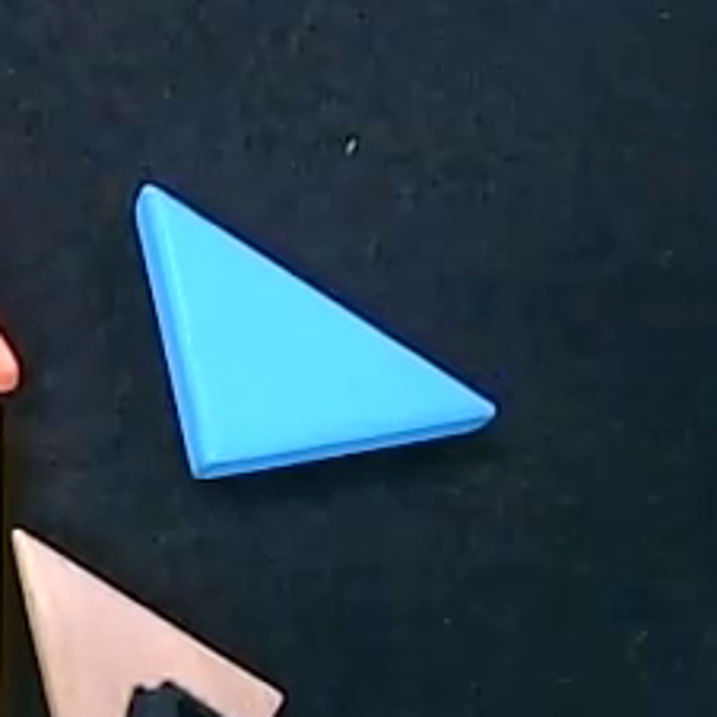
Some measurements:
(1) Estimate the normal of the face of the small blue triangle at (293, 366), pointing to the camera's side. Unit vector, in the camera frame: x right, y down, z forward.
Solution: (0.29, -0.31, -0.90)
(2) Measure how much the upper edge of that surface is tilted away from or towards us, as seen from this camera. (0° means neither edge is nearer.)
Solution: 19° away from us.
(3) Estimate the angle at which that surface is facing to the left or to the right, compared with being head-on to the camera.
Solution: 15° to the right.
